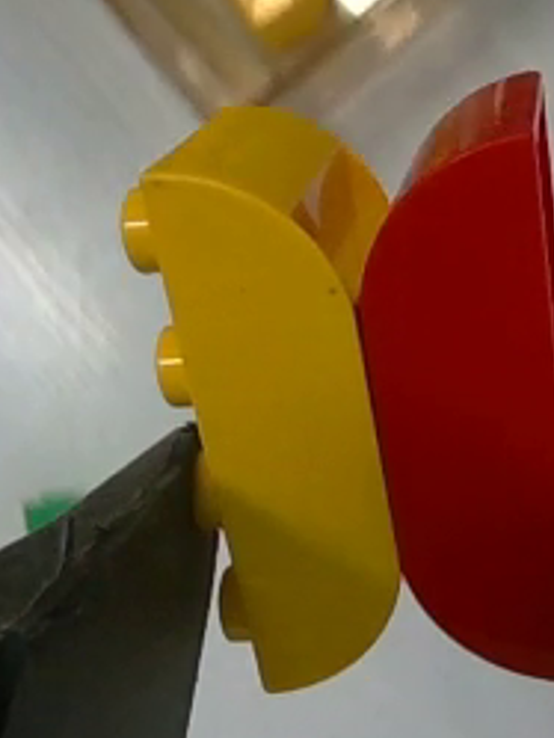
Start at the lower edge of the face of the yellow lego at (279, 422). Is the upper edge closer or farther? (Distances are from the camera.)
closer
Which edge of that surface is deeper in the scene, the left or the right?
the left edge
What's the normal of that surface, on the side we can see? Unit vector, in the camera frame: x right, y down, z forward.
x=-0.18, y=0.40, z=-0.90
